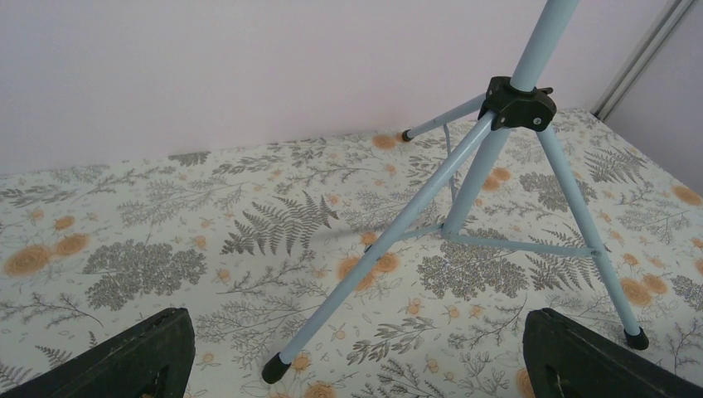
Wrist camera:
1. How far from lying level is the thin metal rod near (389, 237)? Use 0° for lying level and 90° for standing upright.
45°
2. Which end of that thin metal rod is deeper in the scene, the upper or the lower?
lower
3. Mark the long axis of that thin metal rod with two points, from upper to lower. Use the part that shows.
(495, 114) and (281, 360)
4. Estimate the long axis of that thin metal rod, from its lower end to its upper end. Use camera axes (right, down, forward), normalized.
x=0.63, y=-0.76, z=-0.15
